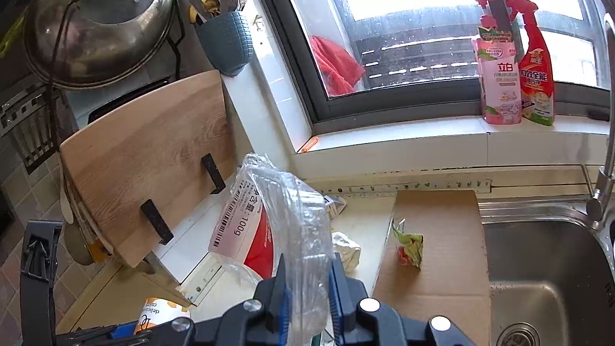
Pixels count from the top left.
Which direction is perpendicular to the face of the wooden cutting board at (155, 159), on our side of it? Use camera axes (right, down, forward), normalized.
[0.91, 0.22, -0.36]
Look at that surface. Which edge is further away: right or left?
Right
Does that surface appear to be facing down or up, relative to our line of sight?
Down
